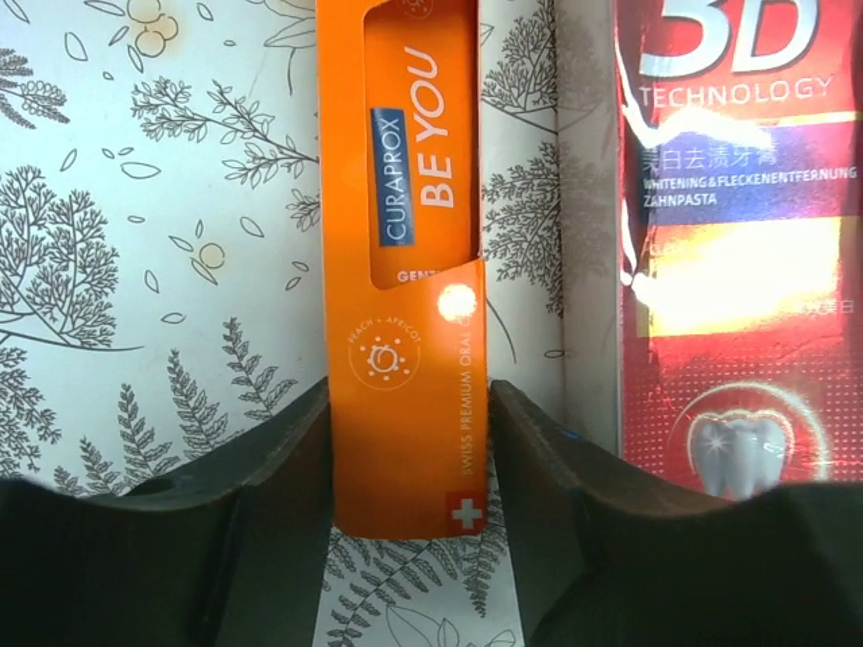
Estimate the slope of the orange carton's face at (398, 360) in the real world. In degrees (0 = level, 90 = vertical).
4 deg
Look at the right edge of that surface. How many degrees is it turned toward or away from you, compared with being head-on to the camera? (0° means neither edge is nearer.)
away from me by 1 deg
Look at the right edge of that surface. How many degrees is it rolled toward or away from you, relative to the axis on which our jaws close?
away from me by 3 deg
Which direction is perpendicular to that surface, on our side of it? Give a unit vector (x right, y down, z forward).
x=0.07, y=0.06, z=-1.00
